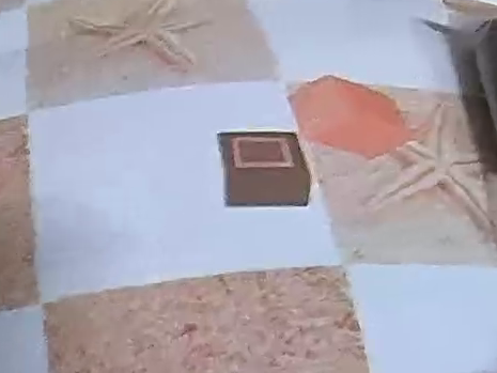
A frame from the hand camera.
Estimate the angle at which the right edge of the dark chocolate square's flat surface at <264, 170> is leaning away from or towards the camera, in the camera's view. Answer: 7° away
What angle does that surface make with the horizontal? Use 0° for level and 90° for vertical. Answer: 2°
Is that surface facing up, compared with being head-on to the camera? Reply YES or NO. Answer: YES
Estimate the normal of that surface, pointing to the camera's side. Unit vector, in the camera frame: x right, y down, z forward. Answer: x=0.06, y=-0.65, z=-0.76
